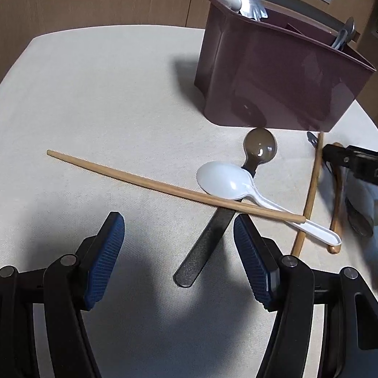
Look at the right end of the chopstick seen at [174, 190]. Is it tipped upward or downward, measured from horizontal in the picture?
Downward.

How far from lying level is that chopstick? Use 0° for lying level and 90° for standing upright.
2°.

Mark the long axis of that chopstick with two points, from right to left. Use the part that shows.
[304, 221] and [46, 152]

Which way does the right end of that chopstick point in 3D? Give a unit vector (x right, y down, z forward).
x=0.97, y=0.25, z=0.05

